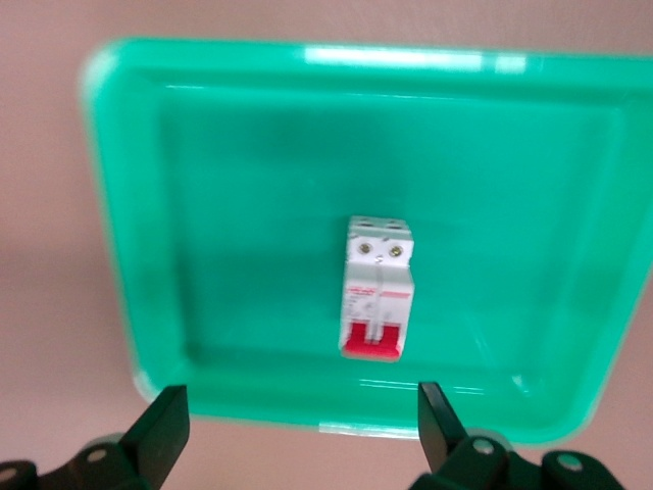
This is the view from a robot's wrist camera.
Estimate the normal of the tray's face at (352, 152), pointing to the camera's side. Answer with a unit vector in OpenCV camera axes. (-0.07, 0.39, -0.92)
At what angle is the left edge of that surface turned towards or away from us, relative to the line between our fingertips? 5 deg away
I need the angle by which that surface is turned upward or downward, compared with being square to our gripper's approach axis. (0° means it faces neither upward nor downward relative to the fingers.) 17 deg down
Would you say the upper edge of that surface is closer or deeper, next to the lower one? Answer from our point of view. closer
